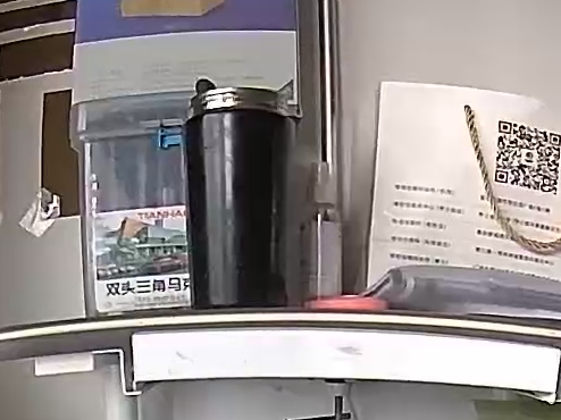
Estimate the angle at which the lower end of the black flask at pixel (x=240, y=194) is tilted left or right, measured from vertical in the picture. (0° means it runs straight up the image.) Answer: Right by 3°
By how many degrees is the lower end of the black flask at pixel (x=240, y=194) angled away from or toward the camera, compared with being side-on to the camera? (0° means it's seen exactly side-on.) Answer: Toward the camera by 8°
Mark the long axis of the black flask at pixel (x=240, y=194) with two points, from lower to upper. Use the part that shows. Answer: (x=247, y=310) and (x=234, y=79)
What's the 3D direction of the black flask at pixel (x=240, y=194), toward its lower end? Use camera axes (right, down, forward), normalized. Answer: (0.05, 0.99, -0.11)
